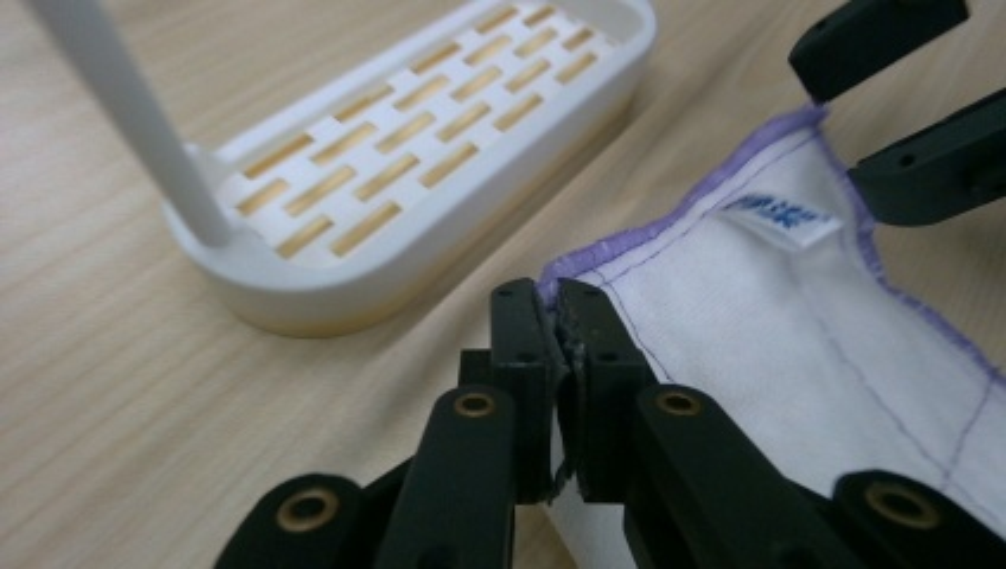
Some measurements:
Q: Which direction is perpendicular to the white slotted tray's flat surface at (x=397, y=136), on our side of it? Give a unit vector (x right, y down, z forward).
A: (0.09, -0.50, -0.86)
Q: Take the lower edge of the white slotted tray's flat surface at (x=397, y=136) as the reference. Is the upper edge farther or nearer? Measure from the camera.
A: farther
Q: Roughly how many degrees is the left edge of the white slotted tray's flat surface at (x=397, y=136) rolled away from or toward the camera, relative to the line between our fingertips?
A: 5 deg toward
